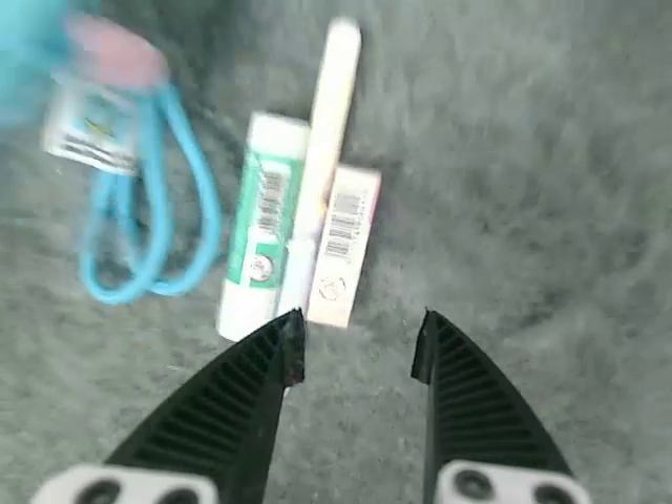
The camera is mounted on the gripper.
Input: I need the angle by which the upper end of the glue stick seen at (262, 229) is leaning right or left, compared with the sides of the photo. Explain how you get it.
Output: Ends: upper (279, 115); lower (244, 342)
Result: right by 9 deg
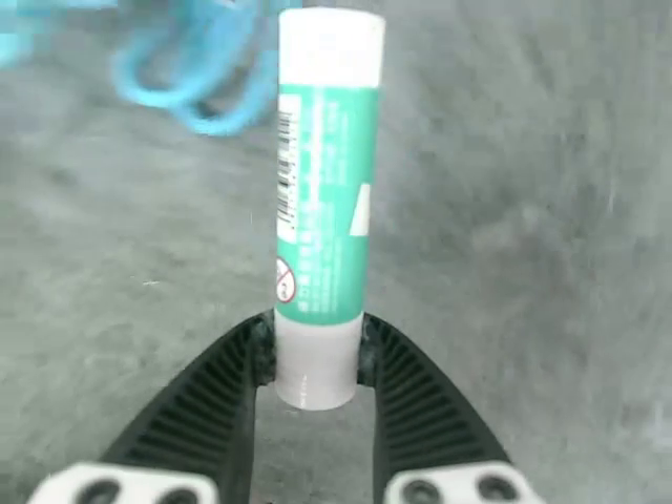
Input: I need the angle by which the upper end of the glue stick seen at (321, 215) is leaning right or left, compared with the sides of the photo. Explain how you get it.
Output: Ends: upper (331, 8); lower (312, 410)
Result: right by 3 deg
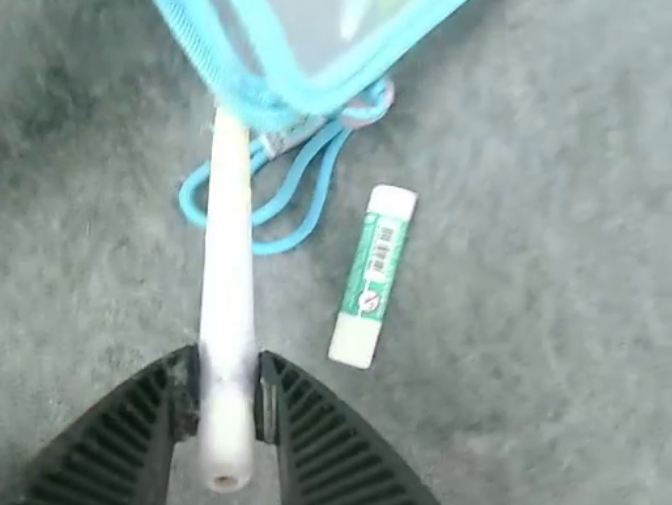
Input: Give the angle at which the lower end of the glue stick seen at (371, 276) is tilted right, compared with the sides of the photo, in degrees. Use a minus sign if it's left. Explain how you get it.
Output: Ends: lower (345, 364); upper (397, 186)
Result: -16
